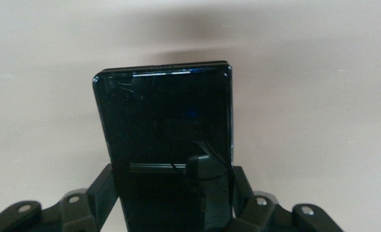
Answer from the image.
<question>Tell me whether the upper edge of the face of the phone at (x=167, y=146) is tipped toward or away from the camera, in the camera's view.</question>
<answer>toward</answer>
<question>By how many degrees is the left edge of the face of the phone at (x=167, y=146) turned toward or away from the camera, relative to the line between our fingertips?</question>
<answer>away by 3 degrees</answer>
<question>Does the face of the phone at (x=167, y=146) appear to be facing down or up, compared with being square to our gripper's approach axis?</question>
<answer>down</answer>
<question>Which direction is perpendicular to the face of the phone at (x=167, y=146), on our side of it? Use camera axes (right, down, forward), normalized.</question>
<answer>x=-0.04, y=0.42, z=-0.91</answer>
